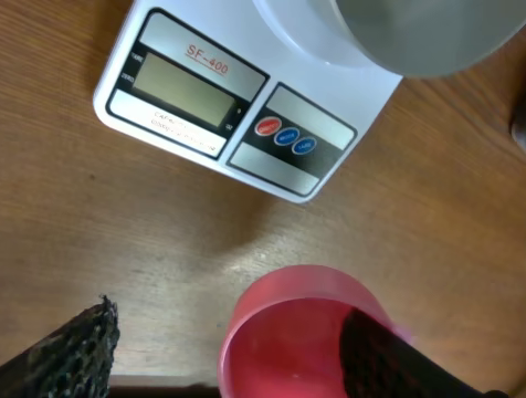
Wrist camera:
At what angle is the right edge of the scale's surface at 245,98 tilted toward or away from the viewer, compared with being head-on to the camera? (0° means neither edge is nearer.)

Away from the viewer by 18 deg

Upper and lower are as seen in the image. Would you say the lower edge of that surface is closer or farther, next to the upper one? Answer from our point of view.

Farther

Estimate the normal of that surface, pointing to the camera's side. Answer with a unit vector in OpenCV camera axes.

[0.33, 0.57, -0.76]

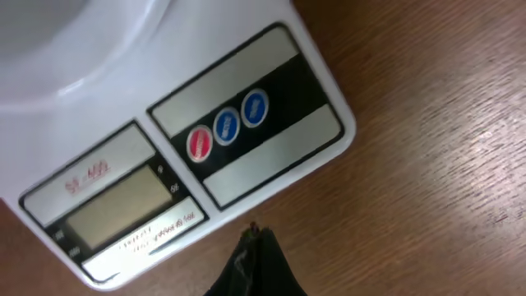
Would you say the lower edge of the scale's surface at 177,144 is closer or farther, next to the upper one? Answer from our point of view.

Farther

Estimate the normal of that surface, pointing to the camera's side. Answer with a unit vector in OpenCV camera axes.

[0.02, 0.23, -0.97]

